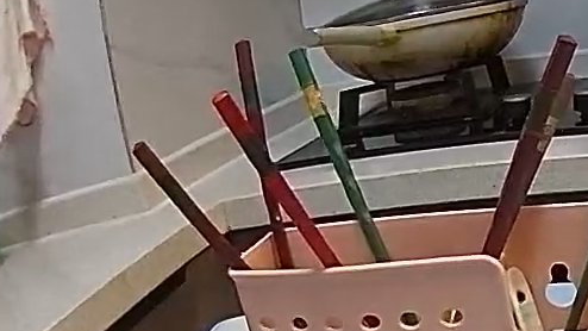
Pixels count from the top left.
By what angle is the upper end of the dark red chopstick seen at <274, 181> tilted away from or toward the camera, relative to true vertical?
Toward by 12°.
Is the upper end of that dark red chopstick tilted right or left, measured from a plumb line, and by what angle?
Left by 20°.
